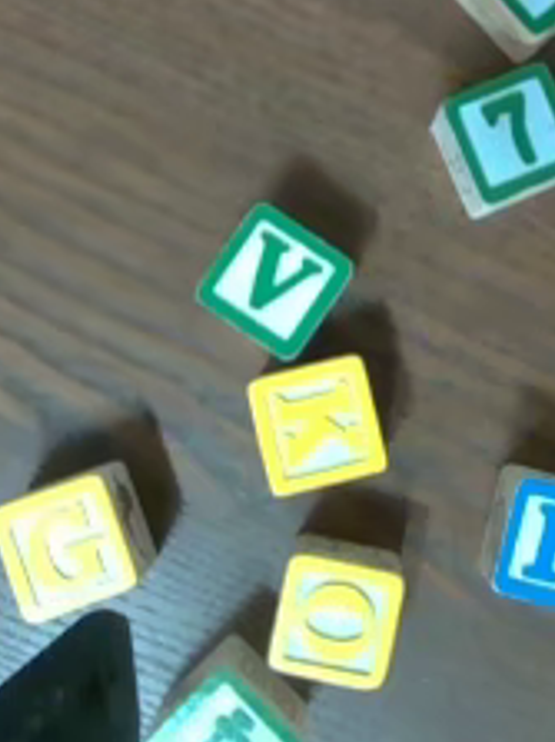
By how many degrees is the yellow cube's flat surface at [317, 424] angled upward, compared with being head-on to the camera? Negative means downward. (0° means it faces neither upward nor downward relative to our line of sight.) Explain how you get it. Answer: Normal (right, down, forward): [-0.06, 0.04, -1.00]
Result: -5
